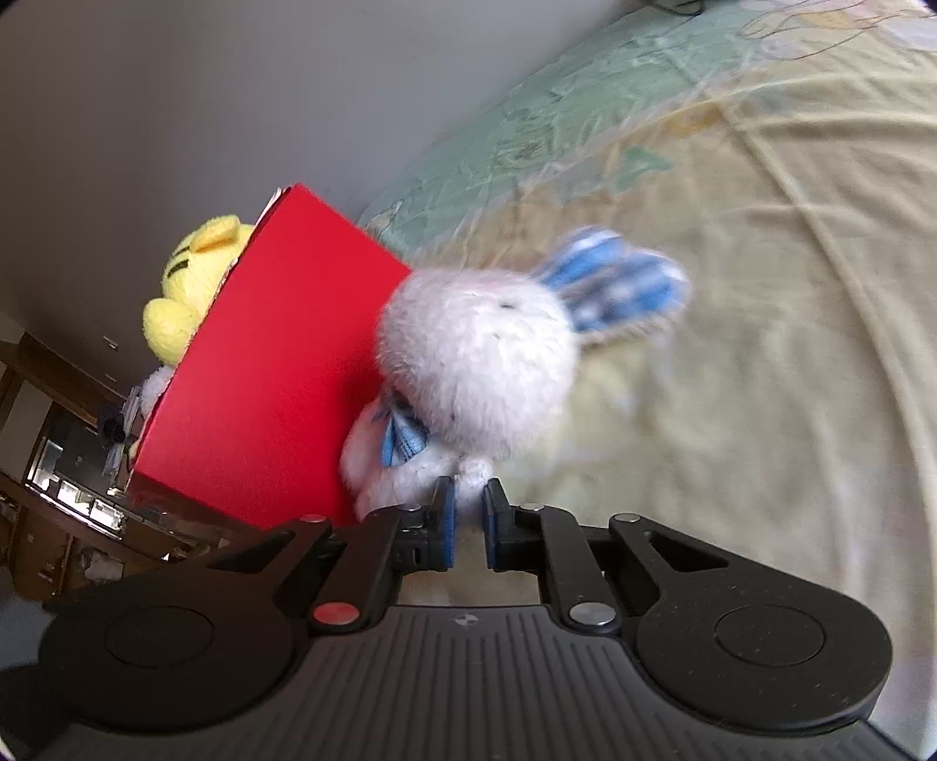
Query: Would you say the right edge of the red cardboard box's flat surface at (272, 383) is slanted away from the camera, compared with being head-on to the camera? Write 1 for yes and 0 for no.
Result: 1
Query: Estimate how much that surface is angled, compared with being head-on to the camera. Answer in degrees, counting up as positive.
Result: 13
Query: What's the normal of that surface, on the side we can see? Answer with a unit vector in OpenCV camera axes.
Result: (0.71, -0.21, -0.67)
